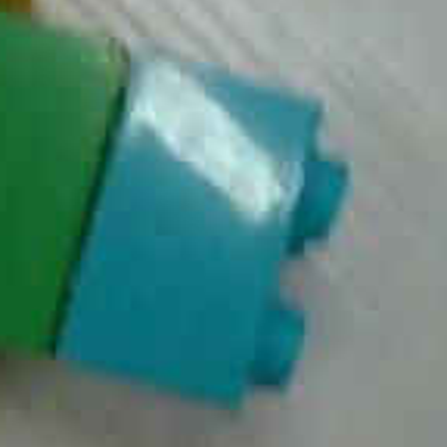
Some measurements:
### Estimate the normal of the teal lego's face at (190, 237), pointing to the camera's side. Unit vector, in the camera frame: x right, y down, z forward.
x=0.10, y=-0.12, z=-0.99

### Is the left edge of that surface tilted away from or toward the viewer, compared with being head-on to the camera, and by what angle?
4 degrees toward

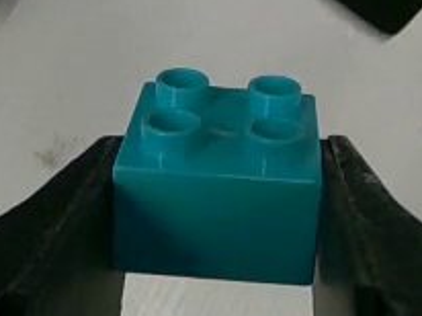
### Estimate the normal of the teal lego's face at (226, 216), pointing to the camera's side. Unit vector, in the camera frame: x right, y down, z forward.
x=-0.09, y=0.42, z=-0.90

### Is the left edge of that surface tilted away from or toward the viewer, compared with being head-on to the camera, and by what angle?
5 degrees away

